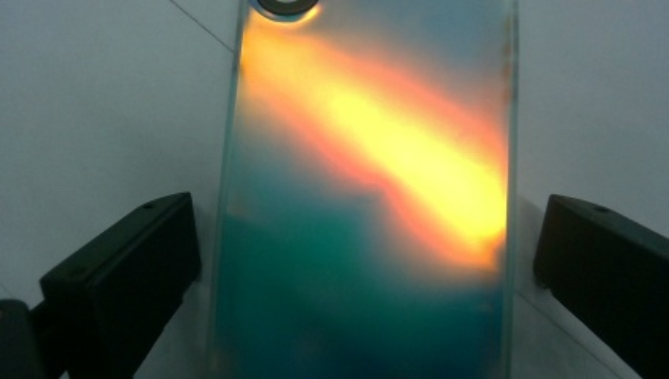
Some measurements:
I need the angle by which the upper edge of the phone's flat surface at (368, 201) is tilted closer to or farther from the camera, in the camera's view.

Farther from the camera by 4°

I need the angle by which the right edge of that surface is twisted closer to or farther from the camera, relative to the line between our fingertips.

Closer to the camera by 1°

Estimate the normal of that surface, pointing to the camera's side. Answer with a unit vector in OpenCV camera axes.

x=0.00, y=-0.10, z=-1.00

